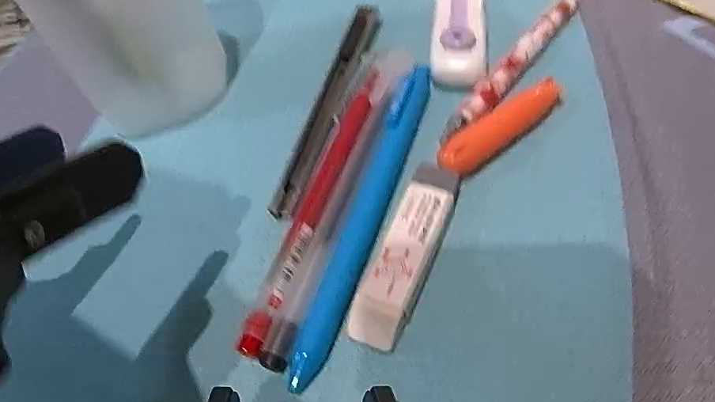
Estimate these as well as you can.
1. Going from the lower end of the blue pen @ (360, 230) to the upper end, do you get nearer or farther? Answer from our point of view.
Farther.
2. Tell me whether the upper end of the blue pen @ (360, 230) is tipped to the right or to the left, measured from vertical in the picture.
To the right.
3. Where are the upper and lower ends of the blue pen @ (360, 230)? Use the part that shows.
(424, 66) and (293, 392)
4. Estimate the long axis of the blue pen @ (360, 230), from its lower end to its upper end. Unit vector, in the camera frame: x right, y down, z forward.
[0.33, -0.79, 0.52]
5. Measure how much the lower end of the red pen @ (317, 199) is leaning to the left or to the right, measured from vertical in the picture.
25 degrees to the left.
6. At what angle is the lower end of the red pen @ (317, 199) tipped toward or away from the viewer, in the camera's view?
32 degrees toward the viewer.
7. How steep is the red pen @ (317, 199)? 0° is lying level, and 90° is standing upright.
1 degree.
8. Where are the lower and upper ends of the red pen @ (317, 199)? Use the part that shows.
(243, 355) and (390, 45)
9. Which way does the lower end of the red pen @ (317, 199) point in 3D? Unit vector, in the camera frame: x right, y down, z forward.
[-0.34, 0.80, -0.50]
